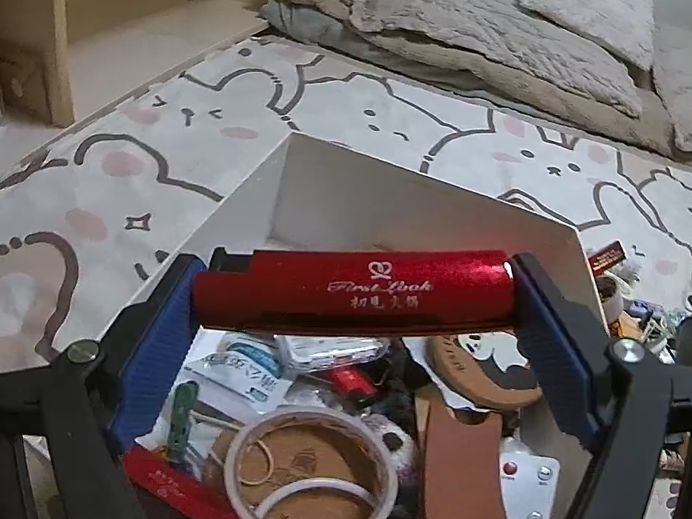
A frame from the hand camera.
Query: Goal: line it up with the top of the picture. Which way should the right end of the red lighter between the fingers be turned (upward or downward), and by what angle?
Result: 0°
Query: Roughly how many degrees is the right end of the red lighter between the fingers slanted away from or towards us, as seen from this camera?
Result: 1° towards
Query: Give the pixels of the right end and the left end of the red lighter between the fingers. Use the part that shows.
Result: 513,289 and 193,288
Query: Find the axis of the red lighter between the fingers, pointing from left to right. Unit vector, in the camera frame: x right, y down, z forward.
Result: (1.00, 0.00, -0.03)
